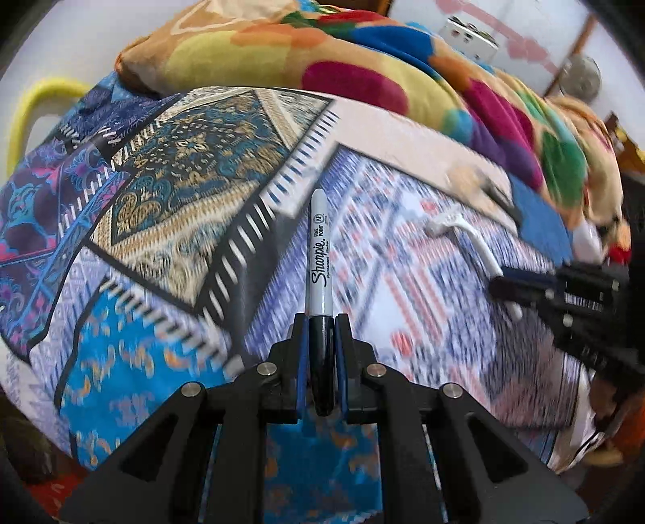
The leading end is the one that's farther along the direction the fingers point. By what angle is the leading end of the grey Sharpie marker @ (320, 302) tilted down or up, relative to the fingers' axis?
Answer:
Up by 44°.
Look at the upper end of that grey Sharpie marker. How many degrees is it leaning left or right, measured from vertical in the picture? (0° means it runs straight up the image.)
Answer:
Left by 1°.
